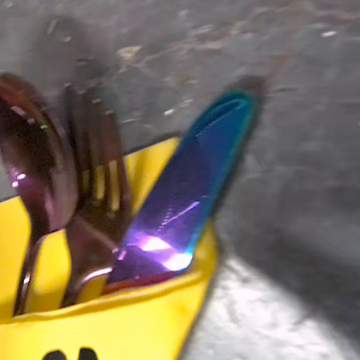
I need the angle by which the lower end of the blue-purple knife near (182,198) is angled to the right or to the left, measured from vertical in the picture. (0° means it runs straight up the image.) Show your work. Ends: lower (121,306); upper (243,91)
Result: Left by 30 degrees
